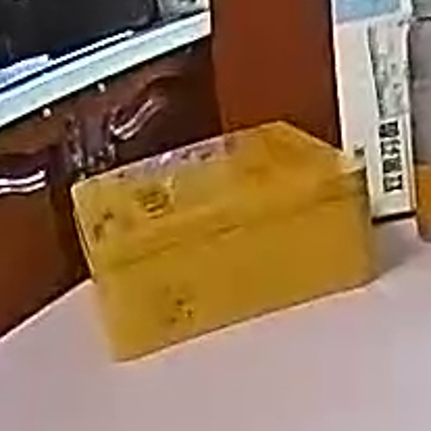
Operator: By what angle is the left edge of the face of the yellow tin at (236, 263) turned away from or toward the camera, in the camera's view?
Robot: 8 degrees toward
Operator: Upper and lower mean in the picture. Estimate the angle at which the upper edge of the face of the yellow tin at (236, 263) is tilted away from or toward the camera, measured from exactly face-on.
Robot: 7 degrees toward
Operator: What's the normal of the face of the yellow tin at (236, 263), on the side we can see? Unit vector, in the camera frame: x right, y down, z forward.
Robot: [0.12, 0.07, -0.99]
